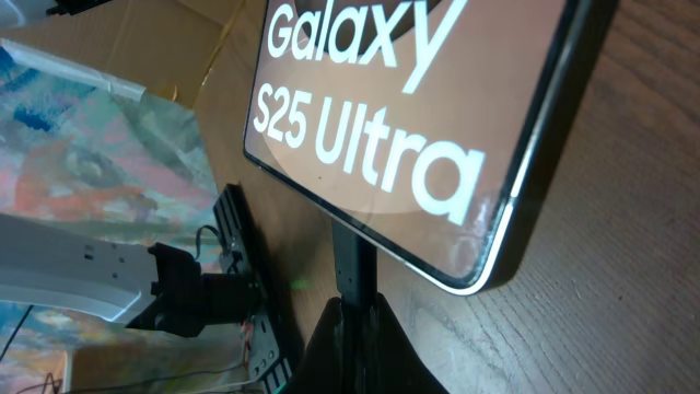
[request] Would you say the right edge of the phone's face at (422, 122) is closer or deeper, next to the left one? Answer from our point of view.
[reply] Closer.
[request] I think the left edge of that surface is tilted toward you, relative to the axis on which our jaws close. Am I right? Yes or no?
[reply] No.
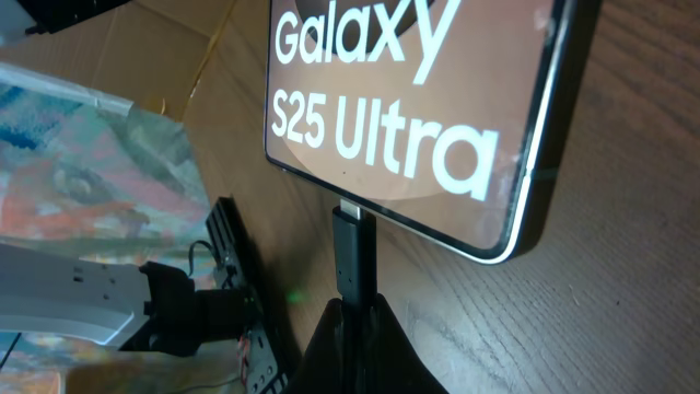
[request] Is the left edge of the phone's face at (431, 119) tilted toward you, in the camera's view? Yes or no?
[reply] No.
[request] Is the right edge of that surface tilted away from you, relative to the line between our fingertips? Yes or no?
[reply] No.
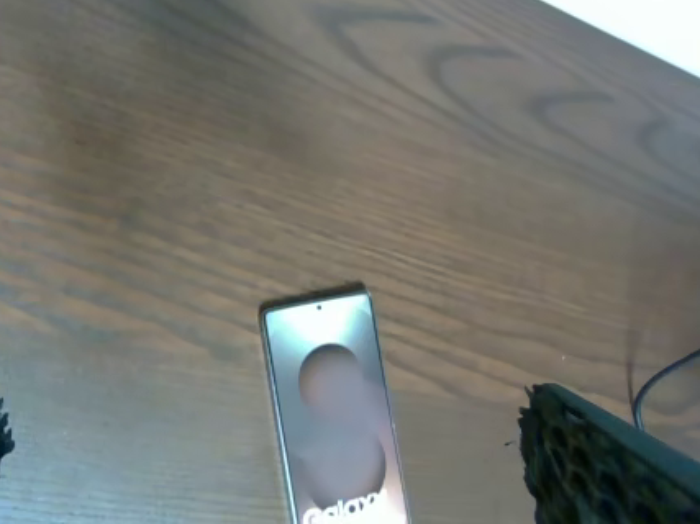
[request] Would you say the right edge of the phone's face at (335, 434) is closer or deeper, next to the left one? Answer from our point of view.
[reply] Deeper.
